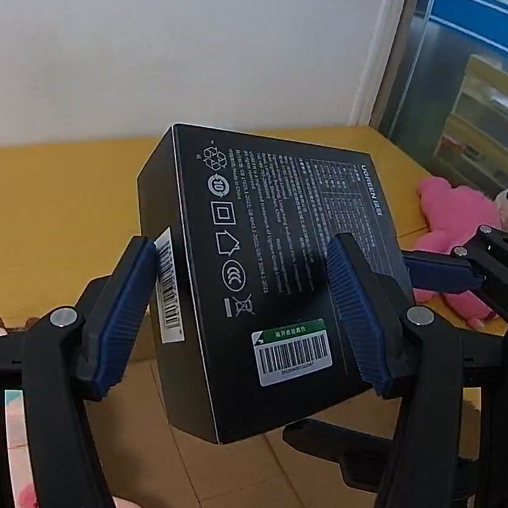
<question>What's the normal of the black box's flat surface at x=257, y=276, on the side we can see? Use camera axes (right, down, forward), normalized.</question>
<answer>(0.49, -0.16, -0.86)</answer>
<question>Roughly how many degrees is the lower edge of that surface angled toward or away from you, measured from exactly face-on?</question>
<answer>7 deg toward.</answer>
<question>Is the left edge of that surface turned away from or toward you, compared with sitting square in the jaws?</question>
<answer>Toward.</answer>
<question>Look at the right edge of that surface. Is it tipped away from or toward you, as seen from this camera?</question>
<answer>Away.</answer>
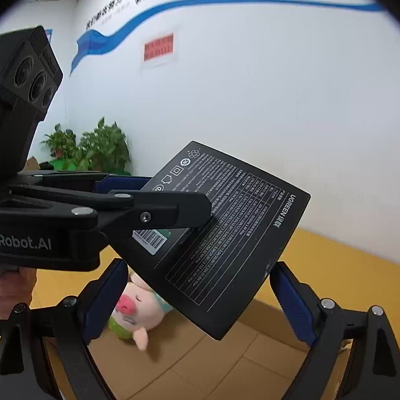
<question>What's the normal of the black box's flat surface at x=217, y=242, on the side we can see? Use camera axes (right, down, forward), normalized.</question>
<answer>(-0.15, -0.50, -0.85)</answer>
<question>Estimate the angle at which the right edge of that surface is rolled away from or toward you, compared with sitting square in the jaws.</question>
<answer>9 deg toward.</answer>
